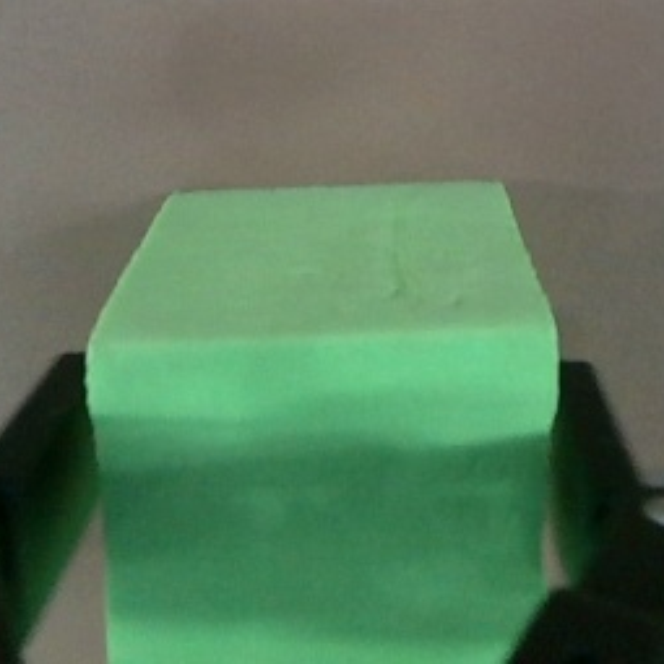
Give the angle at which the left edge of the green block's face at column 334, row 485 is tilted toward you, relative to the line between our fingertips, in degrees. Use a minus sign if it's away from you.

2

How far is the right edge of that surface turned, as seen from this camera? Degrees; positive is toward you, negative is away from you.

1

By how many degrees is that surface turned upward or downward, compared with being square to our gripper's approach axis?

2° down

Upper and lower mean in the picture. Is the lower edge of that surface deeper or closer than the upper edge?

deeper

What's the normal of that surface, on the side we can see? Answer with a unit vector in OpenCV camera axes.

[-0.02, 0.39, -0.92]

